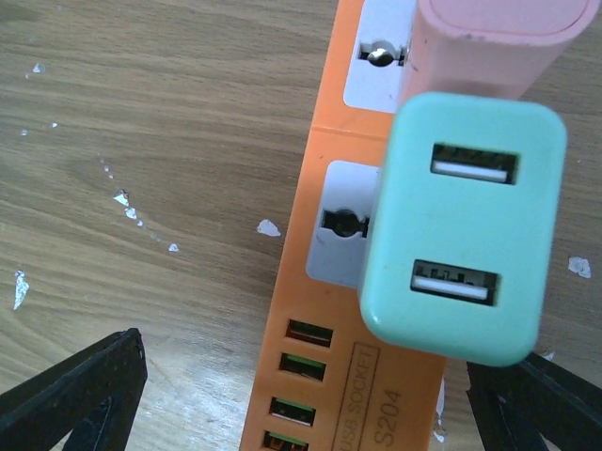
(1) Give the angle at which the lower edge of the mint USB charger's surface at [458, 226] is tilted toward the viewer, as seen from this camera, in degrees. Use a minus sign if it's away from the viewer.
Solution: 6
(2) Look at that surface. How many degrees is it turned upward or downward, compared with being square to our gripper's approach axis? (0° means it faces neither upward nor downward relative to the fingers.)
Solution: 32 degrees up.
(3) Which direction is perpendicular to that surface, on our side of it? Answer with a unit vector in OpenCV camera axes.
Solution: x=-0.17, y=-0.10, z=-0.98
